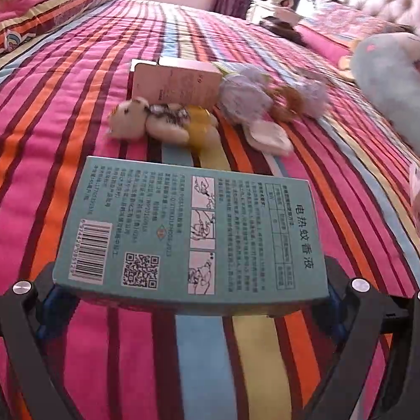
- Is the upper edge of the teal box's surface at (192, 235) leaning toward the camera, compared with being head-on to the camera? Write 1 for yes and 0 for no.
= 0
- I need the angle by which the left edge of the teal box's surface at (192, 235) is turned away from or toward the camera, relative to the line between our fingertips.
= toward the camera by 5 degrees
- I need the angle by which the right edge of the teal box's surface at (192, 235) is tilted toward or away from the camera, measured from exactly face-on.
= away from the camera by 7 degrees
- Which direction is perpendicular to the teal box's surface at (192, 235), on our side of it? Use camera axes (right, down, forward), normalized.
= [0.17, -0.43, -0.89]
